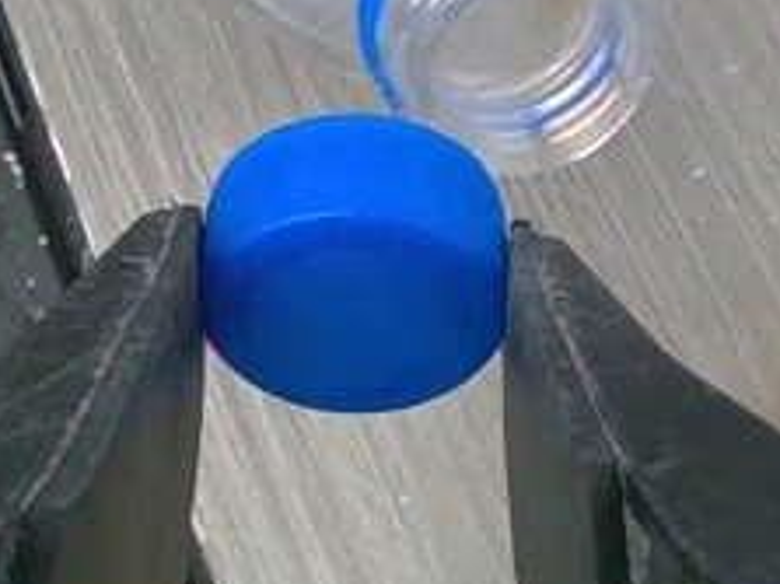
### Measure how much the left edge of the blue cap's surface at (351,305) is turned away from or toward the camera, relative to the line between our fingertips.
2° toward the camera

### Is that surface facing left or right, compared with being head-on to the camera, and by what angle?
1° right

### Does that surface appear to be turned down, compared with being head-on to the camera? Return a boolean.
True

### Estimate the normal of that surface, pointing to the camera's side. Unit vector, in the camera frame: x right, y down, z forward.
(0.03, 0.65, -0.76)

